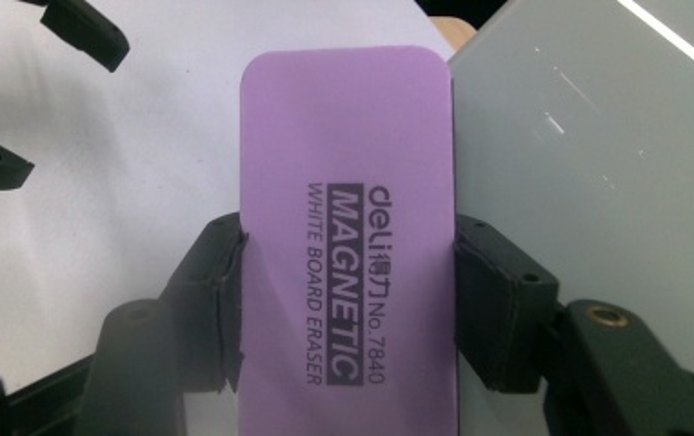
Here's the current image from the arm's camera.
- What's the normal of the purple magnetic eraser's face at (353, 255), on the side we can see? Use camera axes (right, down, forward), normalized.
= [-0.01, -0.04, -1.00]
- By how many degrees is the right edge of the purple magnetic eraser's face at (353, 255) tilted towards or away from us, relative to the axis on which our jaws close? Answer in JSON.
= {"direction": "towards", "degrees": 7}
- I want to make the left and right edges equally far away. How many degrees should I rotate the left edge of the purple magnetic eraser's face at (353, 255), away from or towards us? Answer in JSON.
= {"turn": "none", "degrees": 0}
